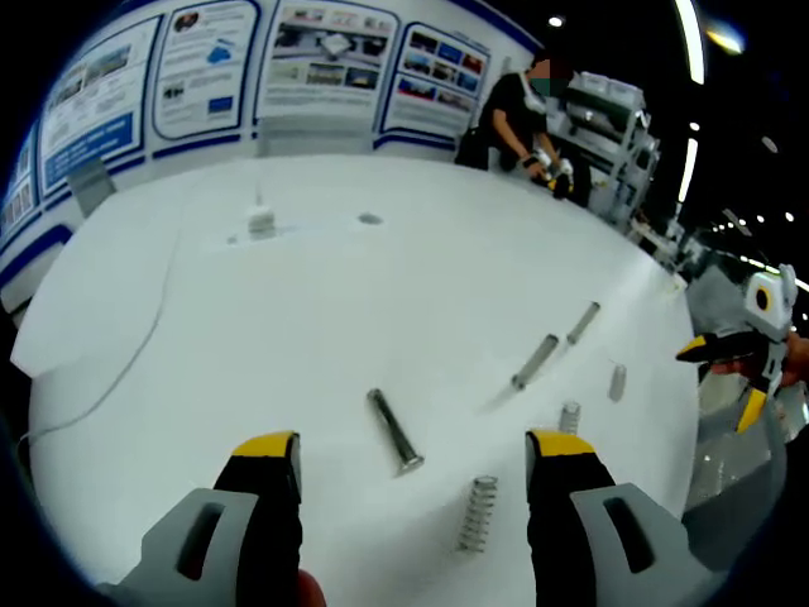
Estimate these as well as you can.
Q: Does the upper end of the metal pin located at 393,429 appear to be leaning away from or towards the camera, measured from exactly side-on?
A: Away from the camera.
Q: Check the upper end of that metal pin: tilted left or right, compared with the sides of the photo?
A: Left.
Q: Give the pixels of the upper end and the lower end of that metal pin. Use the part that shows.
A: 373,389 and 415,468
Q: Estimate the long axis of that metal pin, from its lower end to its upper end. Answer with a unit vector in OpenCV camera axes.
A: x=-0.45, y=-0.63, z=0.64
